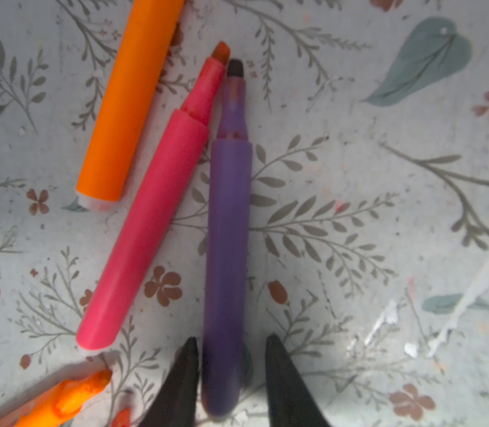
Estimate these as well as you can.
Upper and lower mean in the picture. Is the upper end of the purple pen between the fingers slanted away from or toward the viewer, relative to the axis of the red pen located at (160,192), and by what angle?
4 deg away.

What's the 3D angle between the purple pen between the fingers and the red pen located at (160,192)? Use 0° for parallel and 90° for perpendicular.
25 deg.

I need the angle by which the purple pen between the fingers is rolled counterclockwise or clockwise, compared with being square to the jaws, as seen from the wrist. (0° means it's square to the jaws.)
3 deg CW.

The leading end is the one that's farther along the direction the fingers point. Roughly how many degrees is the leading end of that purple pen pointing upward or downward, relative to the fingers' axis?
67 deg up.

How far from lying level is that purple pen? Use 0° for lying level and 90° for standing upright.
2 deg.

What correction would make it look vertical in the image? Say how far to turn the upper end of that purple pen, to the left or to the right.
Turn it 2 deg left.

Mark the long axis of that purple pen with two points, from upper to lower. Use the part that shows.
(235,58) and (220,419)

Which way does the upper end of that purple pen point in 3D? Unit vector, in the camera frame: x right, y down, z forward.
(0.05, -1.00, -0.06)

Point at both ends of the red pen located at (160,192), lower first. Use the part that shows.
(91,350) and (226,44)

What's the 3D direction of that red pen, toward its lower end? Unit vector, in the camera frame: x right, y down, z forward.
(-0.47, 0.88, 0.11)

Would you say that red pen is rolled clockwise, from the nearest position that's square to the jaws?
Yes.

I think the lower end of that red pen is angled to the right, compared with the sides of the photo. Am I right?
No.

